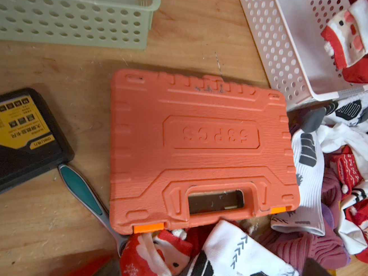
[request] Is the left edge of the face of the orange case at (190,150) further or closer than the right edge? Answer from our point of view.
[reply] closer
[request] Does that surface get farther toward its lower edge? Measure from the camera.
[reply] nope
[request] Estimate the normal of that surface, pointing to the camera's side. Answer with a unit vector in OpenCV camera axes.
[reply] [0.23, -0.29, -0.93]
